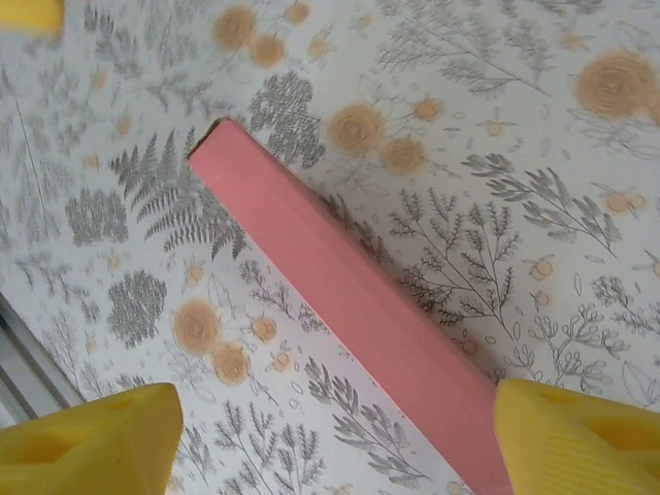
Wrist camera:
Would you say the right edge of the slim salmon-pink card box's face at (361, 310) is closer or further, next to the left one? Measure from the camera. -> closer
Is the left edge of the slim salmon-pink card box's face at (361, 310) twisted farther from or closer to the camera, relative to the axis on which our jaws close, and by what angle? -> farther by 13°
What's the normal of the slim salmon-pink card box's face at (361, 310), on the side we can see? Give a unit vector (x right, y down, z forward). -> x=-0.23, y=-0.11, z=-0.97
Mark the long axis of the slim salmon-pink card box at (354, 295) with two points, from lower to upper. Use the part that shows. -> (524, 480) and (205, 132)
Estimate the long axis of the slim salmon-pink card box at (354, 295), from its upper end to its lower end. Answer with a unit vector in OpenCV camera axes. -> x=0.66, y=0.71, z=-0.24
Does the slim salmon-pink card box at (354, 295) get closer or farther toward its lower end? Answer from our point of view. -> closer
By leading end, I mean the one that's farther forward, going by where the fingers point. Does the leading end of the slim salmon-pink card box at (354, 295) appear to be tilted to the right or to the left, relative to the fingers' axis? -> left
